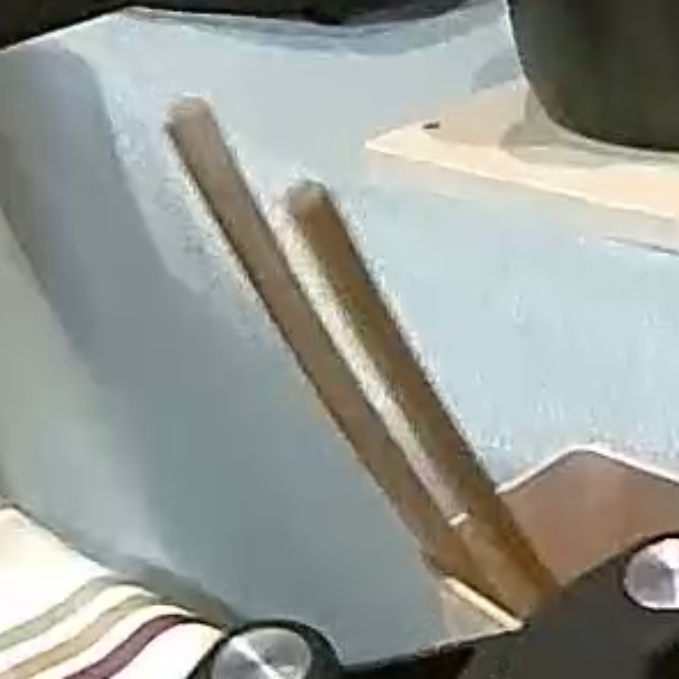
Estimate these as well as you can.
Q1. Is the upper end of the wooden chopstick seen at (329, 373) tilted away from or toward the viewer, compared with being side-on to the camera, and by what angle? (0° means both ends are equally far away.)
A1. 25° toward the viewer.

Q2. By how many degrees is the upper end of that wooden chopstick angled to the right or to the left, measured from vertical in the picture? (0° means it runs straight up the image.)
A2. 32° to the left.

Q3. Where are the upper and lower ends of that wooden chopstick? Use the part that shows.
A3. (178, 102) and (504, 629)

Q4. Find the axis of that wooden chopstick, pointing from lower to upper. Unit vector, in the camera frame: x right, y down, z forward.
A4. [-0.48, -0.79, -0.39]

